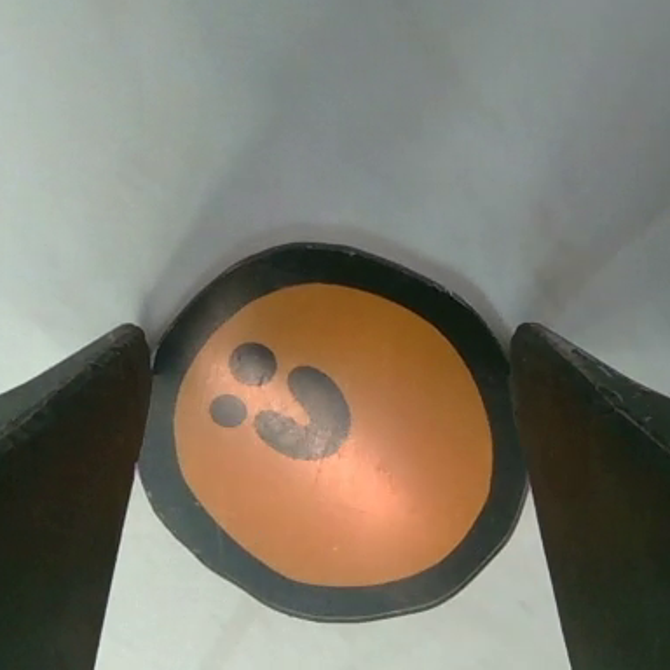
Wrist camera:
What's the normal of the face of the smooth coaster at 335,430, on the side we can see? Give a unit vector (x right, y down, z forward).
[-0.01, 0.41, -0.91]
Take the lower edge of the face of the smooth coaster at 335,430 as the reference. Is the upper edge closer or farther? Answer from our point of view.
closer
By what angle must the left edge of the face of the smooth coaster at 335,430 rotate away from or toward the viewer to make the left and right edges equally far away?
turn it 1° toward the viewer
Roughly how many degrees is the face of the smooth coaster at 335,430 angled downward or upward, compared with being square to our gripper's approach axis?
32° upward
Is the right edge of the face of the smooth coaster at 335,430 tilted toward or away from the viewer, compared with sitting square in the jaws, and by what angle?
1° toward the viewer
